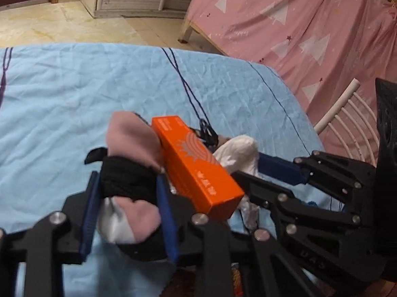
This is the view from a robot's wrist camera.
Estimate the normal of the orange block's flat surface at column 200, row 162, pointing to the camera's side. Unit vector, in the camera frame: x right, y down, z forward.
x=0.23, y=-0.80, z=-0.55
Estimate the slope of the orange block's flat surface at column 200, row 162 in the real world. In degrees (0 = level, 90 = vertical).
23°.
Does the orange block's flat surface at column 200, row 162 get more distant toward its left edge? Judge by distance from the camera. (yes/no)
No.
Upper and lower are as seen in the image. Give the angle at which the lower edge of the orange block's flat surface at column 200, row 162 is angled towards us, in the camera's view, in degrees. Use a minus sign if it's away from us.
52
